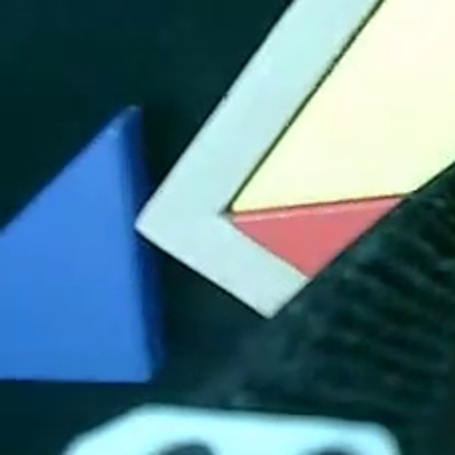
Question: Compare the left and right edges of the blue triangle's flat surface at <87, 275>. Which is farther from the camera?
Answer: Left.

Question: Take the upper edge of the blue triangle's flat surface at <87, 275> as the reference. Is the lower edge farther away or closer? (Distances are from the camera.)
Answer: Farther away.

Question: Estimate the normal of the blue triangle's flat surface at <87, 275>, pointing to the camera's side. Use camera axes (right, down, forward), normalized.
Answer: [-0.38, 0.42, -0.82]

